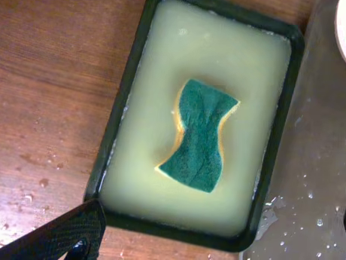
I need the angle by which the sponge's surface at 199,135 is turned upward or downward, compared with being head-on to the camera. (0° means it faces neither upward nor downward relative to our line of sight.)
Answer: Down by 6 degrees
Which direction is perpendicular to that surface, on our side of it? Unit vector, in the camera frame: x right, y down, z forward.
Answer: x=-0.13, y=0.09, z=-0.99
